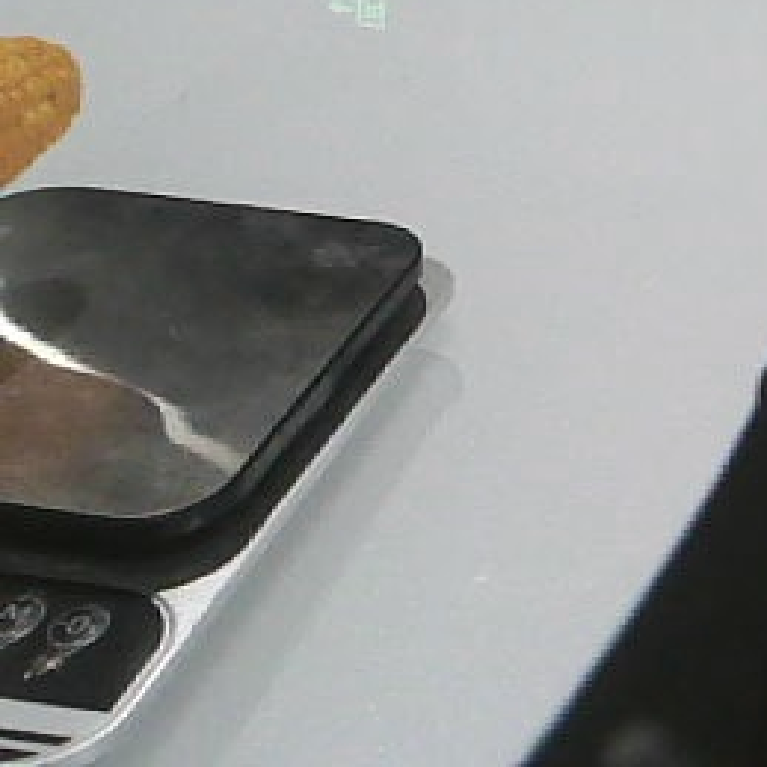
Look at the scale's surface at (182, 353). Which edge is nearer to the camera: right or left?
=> the right edge
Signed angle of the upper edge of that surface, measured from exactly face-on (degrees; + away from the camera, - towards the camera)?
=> 58
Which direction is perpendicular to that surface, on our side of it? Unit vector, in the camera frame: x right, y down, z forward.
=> x=-0.08, y=-0.83, z=-0.56
